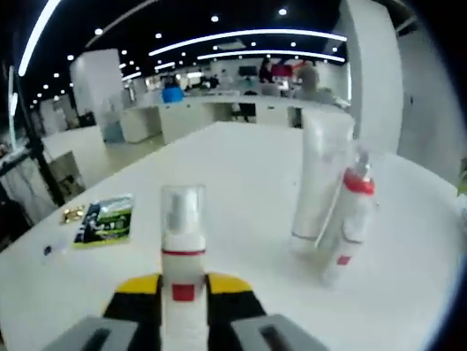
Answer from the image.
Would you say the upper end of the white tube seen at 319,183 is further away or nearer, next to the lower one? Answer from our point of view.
nearer
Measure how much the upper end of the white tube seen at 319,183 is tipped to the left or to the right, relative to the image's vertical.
right by 11°
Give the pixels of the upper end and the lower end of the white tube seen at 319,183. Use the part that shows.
326,110 and 299,252
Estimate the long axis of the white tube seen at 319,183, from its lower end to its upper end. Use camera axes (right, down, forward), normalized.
(-0.01, -0.92, -0.40)
